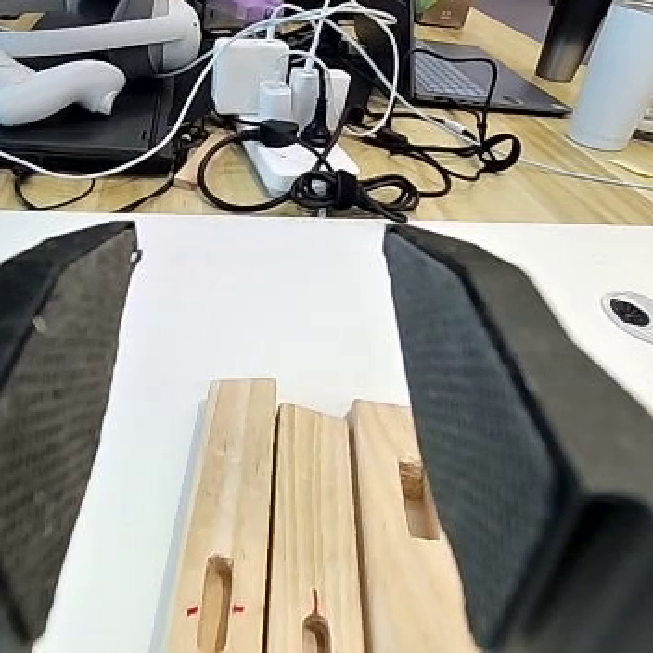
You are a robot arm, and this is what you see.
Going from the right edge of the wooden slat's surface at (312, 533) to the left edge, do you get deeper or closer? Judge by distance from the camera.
closer

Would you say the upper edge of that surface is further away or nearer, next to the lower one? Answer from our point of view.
further away

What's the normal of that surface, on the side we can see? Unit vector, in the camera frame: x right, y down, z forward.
(0.17, -0.73, -0.66)

